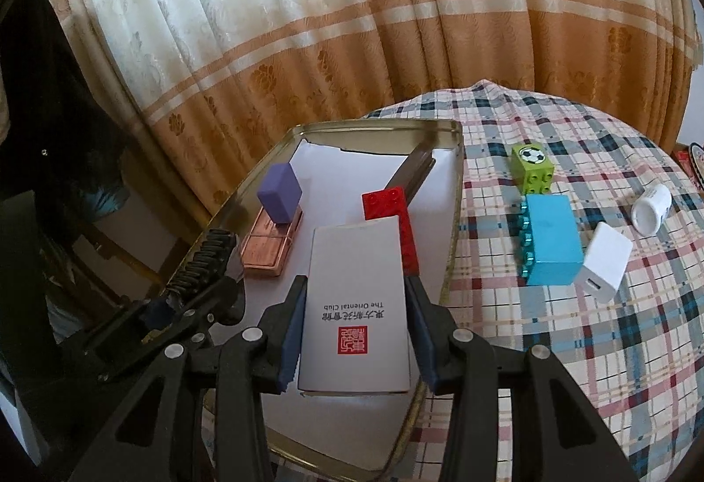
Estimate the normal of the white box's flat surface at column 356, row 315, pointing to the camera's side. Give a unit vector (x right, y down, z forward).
[-0.21, -0.54, -0.82]
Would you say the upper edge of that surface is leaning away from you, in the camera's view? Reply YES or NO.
YES
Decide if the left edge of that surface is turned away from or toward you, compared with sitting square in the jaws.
away from me
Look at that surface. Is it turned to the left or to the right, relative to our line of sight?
to the left
